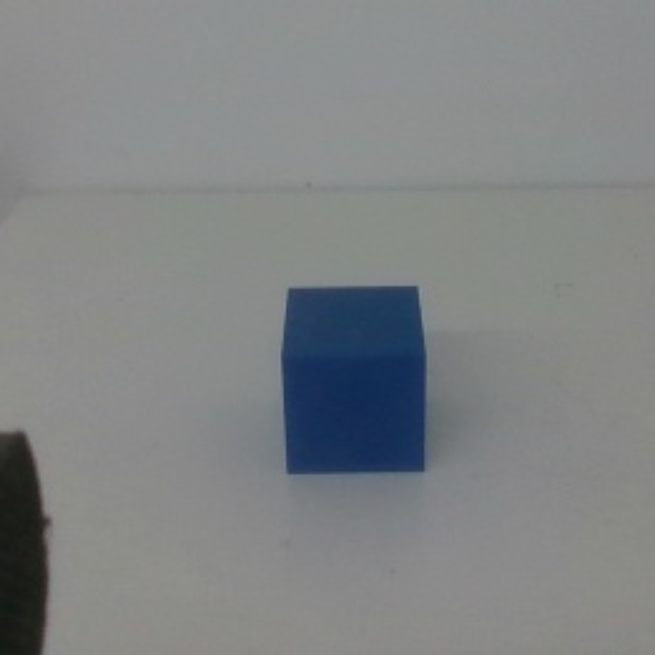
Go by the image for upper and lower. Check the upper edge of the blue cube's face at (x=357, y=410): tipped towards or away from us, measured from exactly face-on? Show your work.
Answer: Normal (right, down, forward): [-0.02, 0.56, -0.83]
Result: Towards us
